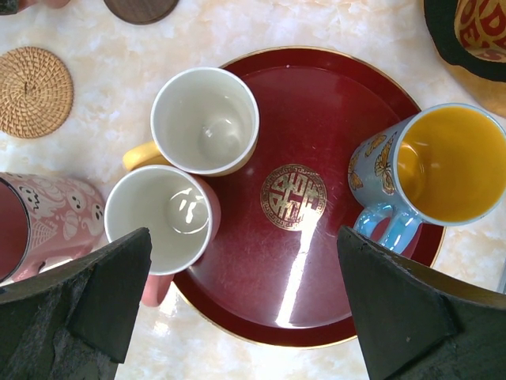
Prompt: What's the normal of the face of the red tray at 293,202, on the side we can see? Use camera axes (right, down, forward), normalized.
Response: x=-0.01, y=-0.01, z=-1.00

